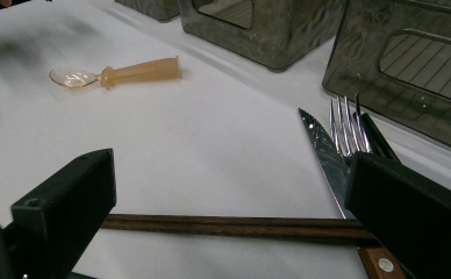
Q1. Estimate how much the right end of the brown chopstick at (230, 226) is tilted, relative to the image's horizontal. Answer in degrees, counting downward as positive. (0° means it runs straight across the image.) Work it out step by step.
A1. Ends: right (373, 232); left (102, 220)
Result: 3

